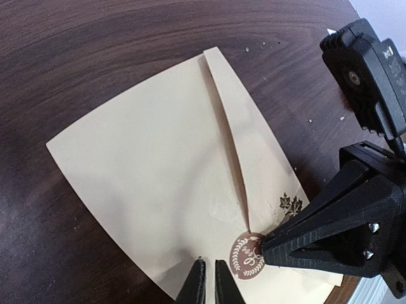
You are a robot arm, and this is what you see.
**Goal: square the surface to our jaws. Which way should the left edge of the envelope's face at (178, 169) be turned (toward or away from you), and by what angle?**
turn it away from me by 25 degrees

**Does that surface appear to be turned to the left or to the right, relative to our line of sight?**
right

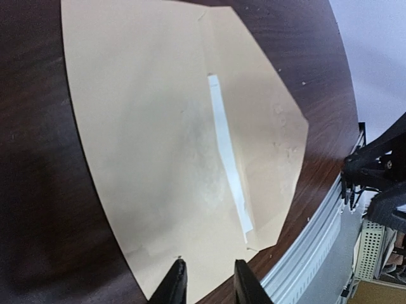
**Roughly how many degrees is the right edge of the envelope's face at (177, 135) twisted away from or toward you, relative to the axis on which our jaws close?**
away by 40 degrees

